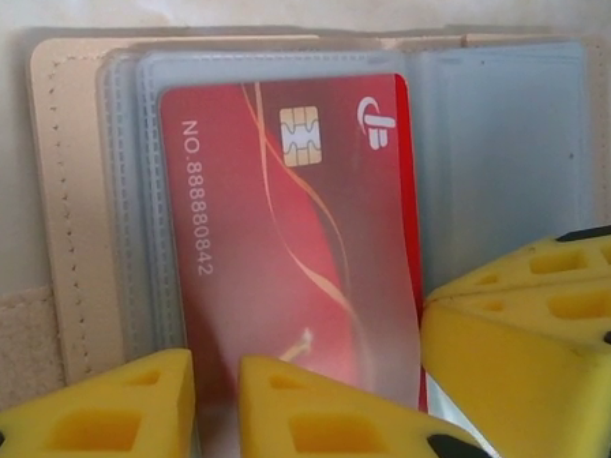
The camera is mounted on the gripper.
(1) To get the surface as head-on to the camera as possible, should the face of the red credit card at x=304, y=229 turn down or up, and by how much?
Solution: Turn it 7 deg up.
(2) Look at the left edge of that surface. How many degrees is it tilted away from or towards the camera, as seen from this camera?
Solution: 32 deg towards the camera.
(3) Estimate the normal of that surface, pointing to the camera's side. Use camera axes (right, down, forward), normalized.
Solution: (0.53, 0.10, -0.84)
